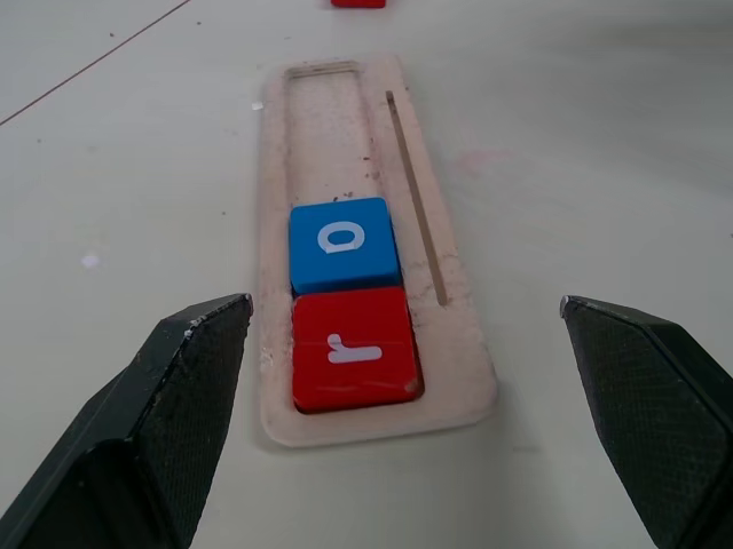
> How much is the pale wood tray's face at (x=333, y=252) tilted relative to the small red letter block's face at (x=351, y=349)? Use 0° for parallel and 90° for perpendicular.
2°
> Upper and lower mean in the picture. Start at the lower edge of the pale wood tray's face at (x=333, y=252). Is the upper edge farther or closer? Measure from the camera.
farther
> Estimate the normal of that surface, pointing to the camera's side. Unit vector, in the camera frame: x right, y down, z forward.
[0.00, -0.57, -0.82]
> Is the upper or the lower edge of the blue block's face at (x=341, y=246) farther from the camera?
upper
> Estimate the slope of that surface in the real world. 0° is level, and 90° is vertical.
2°
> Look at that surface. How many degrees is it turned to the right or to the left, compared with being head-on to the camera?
5° left
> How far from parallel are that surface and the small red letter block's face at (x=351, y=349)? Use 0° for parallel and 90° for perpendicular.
1°
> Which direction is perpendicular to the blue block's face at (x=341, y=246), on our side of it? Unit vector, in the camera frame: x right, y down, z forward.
[-0.02, -0.59, -0.81]
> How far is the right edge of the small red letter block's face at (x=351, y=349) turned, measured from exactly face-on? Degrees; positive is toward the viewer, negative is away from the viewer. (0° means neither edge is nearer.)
4
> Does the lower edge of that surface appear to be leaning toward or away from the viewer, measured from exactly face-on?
toward
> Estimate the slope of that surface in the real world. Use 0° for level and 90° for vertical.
2°
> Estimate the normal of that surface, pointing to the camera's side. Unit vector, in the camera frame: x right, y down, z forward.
[-0.04, -0.58, -0.81]
